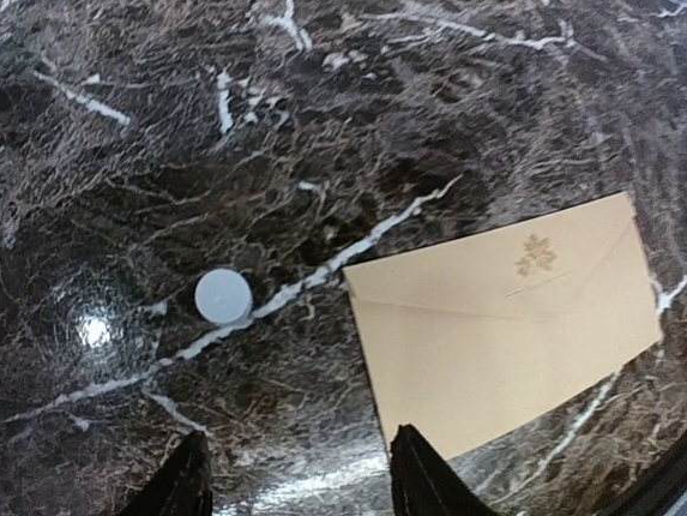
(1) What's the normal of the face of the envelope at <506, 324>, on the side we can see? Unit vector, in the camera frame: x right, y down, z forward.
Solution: (0.21, -0.18, -0.96)
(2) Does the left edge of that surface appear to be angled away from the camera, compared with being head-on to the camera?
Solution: No.
